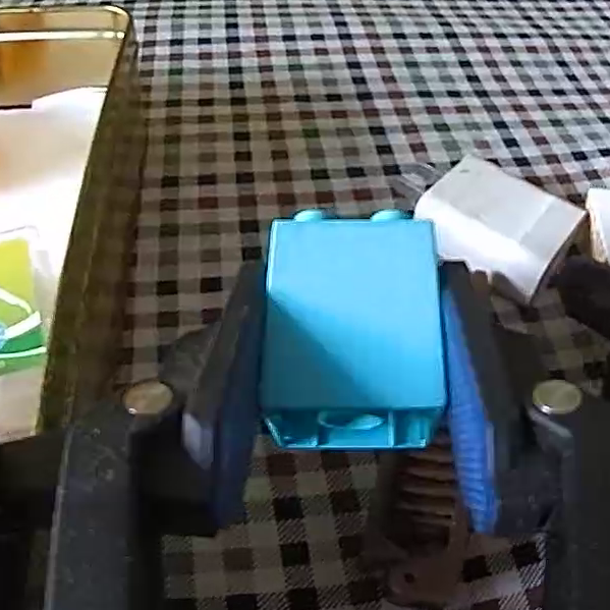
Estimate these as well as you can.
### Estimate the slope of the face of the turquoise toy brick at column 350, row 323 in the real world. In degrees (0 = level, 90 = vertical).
18°

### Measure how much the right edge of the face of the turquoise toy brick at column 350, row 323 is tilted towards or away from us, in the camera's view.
0°

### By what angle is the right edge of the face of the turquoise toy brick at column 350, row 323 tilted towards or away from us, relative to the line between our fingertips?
Towards us by 1°

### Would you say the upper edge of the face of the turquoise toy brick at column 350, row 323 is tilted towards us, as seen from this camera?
No

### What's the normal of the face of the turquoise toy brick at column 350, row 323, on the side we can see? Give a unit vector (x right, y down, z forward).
x=-0.07, y=-0.31, z=-0.95

